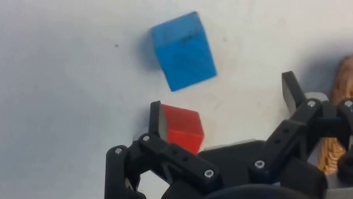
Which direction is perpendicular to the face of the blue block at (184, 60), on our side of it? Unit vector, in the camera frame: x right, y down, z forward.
x=0.10, y=0.52, z=-0.85
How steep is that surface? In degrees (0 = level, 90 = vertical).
1 degree.
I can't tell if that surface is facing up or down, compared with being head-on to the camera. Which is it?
Down.
